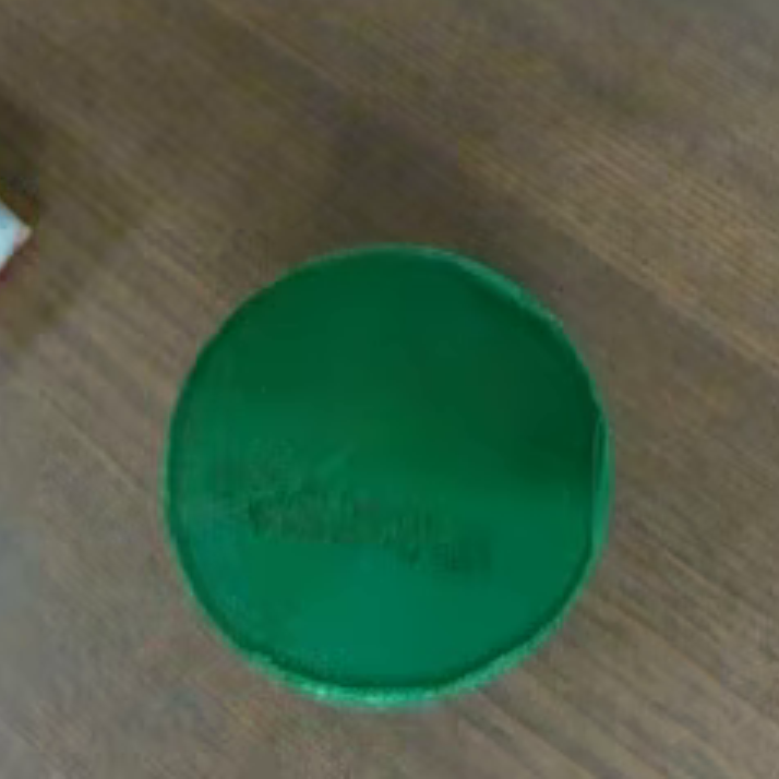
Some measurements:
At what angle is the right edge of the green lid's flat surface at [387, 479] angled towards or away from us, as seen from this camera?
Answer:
6° towards
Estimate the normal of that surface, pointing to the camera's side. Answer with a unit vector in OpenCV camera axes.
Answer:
[-0.10, -0.14, -0.98]
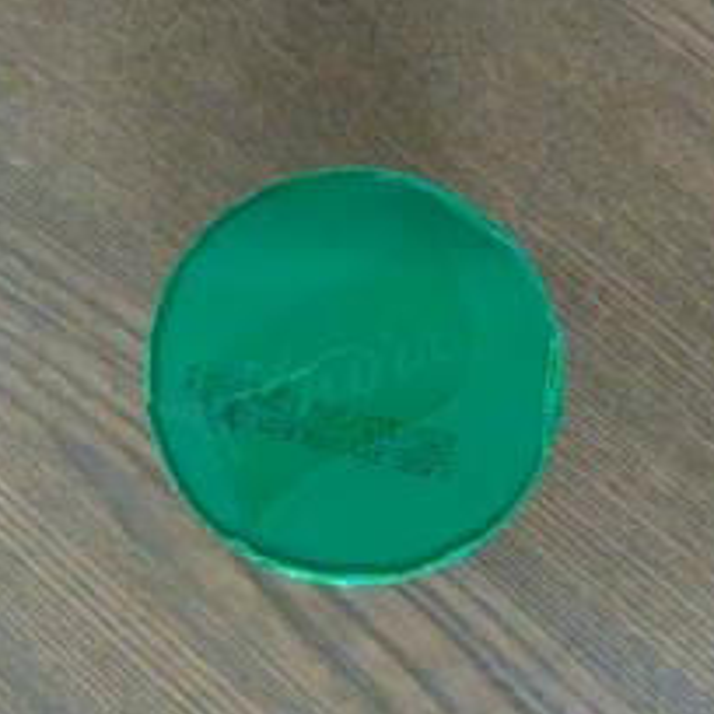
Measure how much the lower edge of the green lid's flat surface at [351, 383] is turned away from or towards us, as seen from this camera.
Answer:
3° towards
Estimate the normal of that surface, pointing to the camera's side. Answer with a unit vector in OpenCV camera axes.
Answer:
[0.00, -0.08, -1.00]
